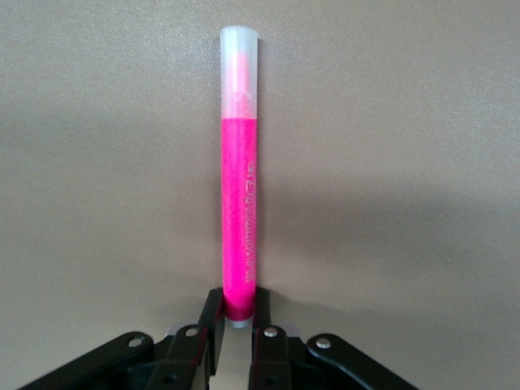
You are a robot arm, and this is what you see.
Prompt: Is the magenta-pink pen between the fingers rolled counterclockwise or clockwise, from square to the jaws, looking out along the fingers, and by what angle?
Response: 2° clockwise

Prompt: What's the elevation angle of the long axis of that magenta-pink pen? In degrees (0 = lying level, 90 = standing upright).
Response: 1°

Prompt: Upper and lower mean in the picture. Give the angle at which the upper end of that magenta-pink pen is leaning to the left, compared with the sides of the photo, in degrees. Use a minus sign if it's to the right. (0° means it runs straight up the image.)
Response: 0

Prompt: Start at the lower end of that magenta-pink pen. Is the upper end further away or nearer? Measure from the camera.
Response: nearer

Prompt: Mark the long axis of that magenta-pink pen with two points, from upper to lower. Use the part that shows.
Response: (x=239, y=26) and (x=238, y=327)

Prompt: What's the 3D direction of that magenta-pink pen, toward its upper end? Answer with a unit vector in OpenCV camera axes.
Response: [0.02, -0.99, -0.17]

